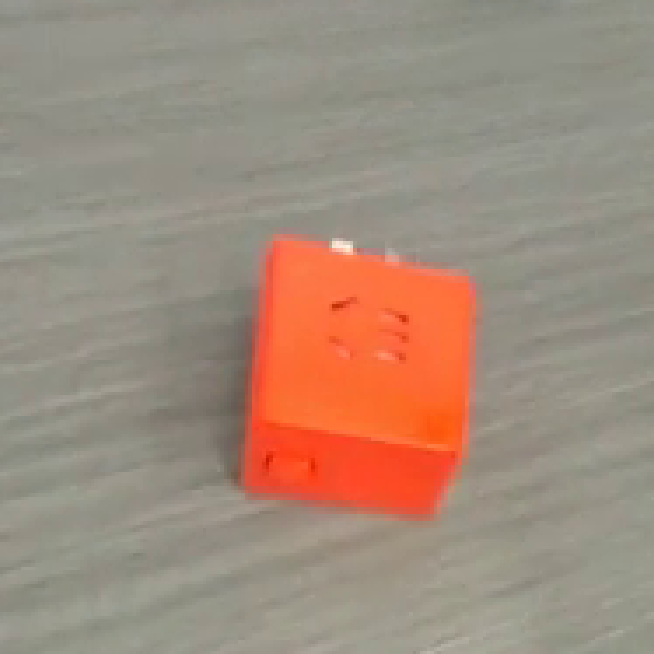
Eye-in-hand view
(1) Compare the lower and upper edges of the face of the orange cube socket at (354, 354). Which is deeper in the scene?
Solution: the upper edge
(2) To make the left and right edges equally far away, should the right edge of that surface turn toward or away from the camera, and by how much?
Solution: turn it toward the camera by 9 degrees
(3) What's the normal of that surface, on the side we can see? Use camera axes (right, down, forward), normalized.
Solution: x=0.12, y=-0.43, z=-0.89
